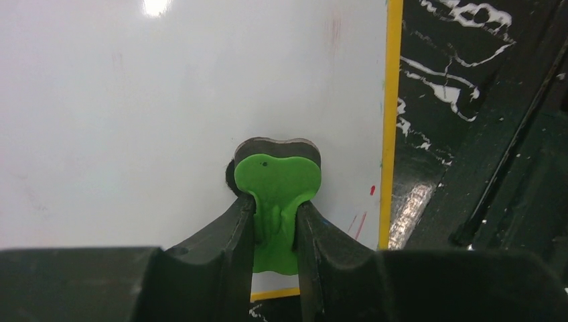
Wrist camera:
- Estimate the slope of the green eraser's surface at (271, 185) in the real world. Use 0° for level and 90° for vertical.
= 34°.
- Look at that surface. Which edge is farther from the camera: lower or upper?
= The lower edge.
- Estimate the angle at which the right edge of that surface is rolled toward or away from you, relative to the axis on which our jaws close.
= Away from me by 1°.
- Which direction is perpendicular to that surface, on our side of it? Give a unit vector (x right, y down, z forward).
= x=0.03, y=0.31, z=-0.95
